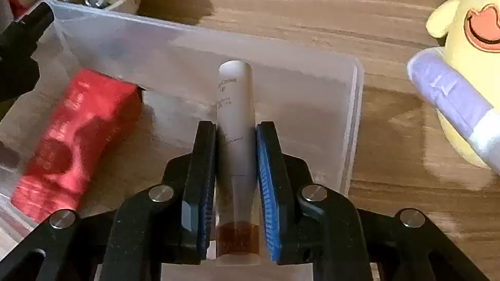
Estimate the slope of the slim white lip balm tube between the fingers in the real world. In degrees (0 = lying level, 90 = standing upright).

14°.

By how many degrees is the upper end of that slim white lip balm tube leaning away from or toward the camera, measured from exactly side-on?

16° away.

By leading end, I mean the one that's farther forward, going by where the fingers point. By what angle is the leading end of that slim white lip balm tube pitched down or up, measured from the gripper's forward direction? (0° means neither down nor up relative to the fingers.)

41° up.

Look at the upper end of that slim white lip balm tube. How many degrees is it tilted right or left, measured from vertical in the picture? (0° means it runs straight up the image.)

0°.

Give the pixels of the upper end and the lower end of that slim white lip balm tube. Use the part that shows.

(237, 60) and (235, 264)

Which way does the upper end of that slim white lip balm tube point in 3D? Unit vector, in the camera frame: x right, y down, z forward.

(-0.02, -0.95, 0.32)

